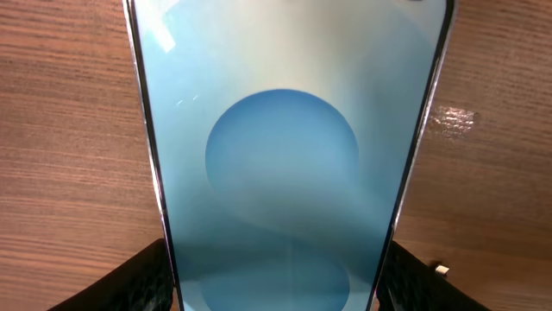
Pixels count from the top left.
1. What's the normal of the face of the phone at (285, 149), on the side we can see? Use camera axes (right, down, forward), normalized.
[0.01, 0.38, -0.93]
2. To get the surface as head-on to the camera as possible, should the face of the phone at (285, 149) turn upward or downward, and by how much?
turn it up by 21°
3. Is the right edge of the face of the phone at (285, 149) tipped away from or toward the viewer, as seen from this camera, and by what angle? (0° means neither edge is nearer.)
away by 2°
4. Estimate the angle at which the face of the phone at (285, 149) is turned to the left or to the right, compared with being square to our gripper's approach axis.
right by 1°
